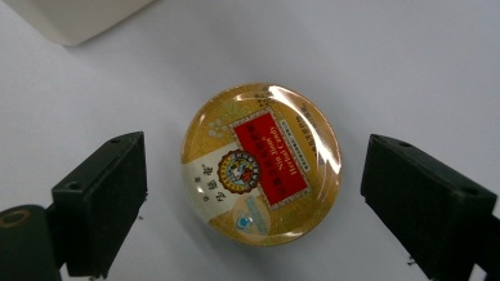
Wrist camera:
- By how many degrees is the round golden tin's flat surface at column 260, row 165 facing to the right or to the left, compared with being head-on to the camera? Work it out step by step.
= Normal (right, down, forward): [0.15, -0.16, -0.97]
Result: 11 degrees to the right.
